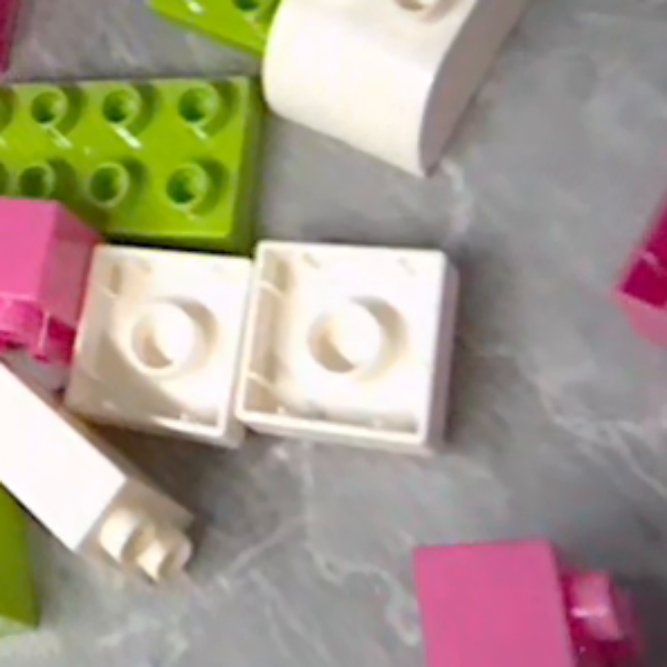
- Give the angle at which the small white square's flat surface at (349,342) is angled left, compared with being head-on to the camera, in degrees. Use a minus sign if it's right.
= 18
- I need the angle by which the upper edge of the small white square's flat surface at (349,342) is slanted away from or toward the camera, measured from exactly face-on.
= 13° away.
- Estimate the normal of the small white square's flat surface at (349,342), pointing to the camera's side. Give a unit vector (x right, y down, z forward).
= [-0.32, -0.22, -0.92]
